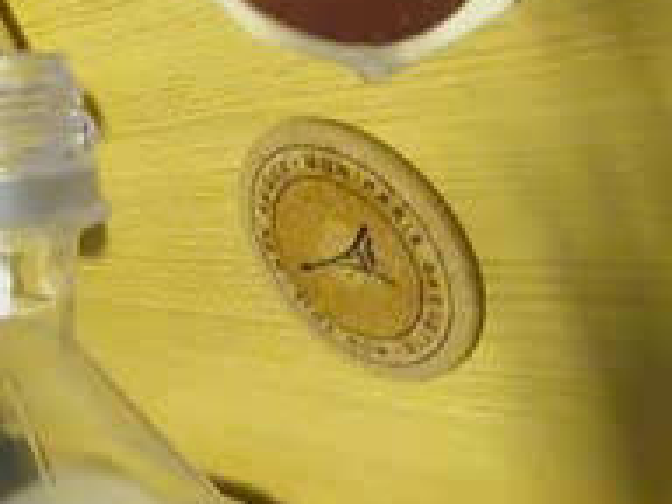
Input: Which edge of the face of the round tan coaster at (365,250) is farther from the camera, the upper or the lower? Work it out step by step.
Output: Normal (right, down, forward): [-0.70, 0.42, -0.58]
Result: Lower
